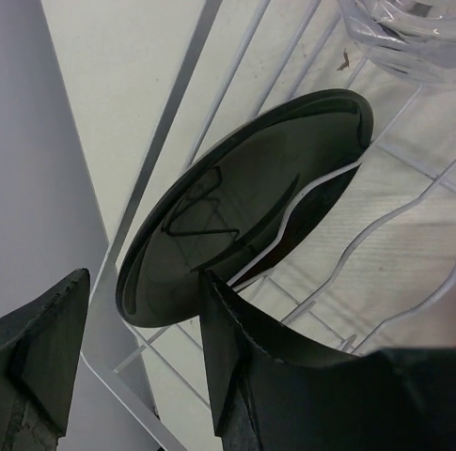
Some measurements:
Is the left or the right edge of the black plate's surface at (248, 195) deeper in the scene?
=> Right.
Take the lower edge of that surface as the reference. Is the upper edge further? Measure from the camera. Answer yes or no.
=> No.
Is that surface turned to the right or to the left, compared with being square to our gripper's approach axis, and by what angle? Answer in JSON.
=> {"direction": "right", "degrees": 26}
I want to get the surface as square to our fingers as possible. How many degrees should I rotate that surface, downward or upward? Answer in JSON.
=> {"turn": "none", "degrees": 0}
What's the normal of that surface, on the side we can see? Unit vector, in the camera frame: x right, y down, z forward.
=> (0.55, 0.67, -0.51)
